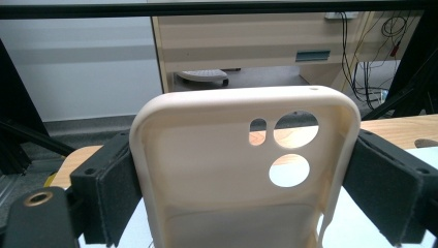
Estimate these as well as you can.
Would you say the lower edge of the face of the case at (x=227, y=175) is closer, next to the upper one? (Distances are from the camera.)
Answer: No
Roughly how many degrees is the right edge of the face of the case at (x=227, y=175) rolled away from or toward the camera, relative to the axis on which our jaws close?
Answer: Away from the camera by 5 degrees
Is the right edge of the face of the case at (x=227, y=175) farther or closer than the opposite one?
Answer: Farther
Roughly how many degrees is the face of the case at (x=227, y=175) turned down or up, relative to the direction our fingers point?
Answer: Down by 6 degrees
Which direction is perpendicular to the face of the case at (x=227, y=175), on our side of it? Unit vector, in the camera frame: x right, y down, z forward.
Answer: [0.08, 0.39, -0.92]
